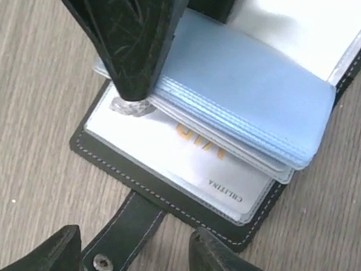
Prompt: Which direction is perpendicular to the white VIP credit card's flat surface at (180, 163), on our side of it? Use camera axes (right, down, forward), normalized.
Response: x=-0.09, y=-0.19, z=-0.98

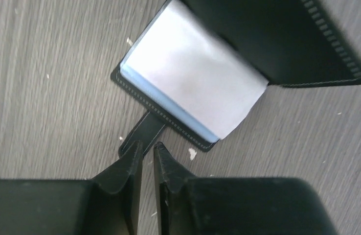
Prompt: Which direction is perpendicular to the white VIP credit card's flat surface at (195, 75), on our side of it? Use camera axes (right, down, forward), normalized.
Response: x=0.06, y=0.27, z=-0.96

